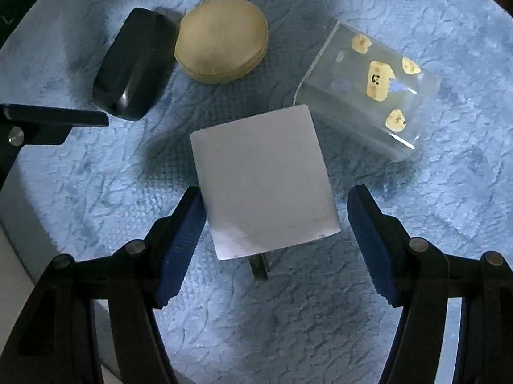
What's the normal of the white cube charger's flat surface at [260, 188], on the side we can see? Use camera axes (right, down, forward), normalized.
[-0.10, 0.02, -0.99]
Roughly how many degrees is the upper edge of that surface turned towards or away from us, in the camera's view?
0°
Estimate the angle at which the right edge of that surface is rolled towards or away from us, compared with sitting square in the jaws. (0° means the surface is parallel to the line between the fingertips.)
2° towards us
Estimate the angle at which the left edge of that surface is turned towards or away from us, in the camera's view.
5° away from us
